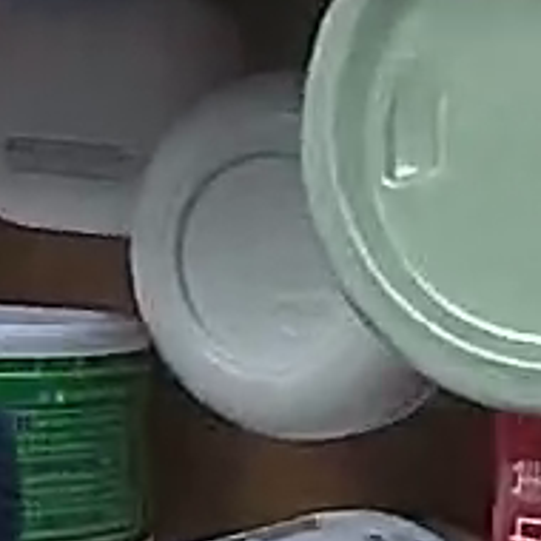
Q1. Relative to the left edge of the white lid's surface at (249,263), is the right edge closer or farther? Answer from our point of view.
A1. Closer

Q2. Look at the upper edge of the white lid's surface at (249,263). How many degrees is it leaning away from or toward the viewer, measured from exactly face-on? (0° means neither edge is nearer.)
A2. 4 deg toward

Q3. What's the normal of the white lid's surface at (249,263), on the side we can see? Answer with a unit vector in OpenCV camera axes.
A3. (-0.51, 0.06, -0.85)

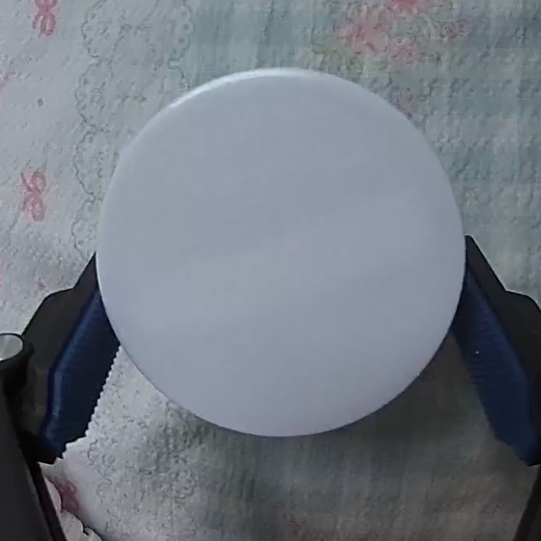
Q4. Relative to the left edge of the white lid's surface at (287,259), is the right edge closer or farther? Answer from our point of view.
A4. Closer

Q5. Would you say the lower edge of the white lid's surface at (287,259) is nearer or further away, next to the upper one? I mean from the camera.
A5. Further away

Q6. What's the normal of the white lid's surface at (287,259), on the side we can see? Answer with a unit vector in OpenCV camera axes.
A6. (-0.19, 0.21, -0.96)

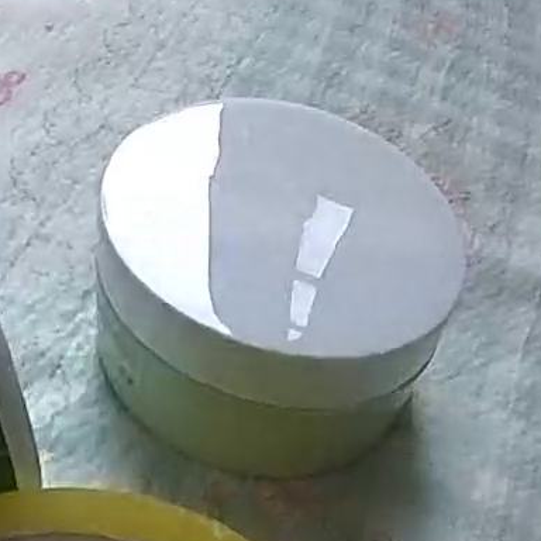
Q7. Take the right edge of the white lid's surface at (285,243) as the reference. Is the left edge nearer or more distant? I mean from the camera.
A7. Nearer

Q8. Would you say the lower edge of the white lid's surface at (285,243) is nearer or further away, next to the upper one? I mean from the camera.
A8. Nearer

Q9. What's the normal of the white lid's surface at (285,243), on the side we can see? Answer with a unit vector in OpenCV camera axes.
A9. (0.16, -0.65, -0.75)

